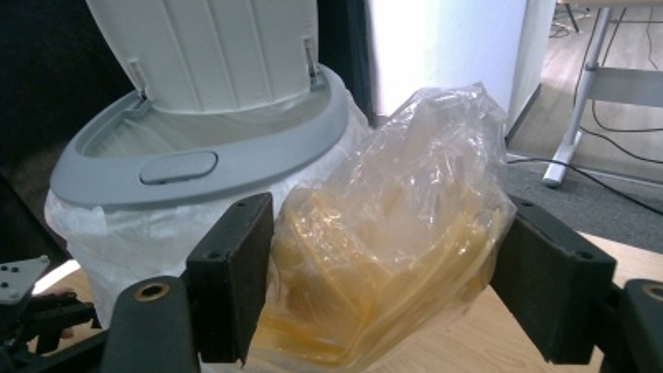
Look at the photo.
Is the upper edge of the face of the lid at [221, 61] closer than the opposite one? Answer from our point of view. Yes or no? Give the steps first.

Normal (right, down, forward): x=0.04, y=0.55, z=-0.83
Result: yes

